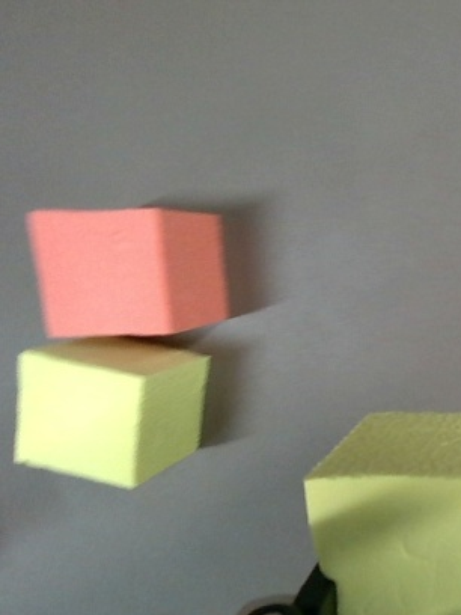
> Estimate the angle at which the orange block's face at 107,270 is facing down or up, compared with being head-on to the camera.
Down by 5 degrees
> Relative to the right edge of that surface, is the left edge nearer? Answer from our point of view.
No
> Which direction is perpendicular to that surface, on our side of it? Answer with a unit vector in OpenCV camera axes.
x=-0.45, y=0.11, z=-0.89
